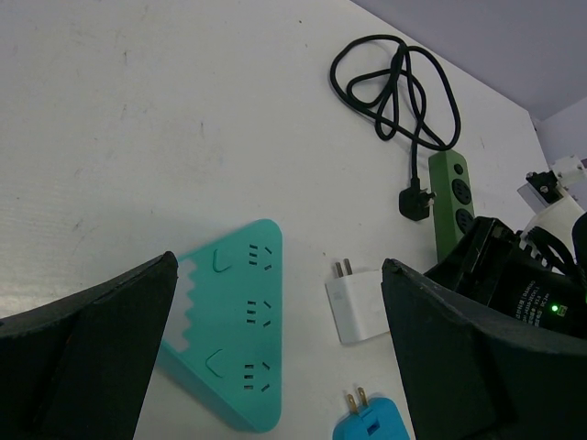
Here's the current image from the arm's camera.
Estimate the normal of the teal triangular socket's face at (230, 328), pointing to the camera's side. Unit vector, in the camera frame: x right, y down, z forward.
[0.68, -0.30, -0.67]
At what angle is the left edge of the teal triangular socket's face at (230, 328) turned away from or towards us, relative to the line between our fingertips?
towards us by 43°
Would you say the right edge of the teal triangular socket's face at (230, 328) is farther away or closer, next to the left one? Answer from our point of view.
farther away
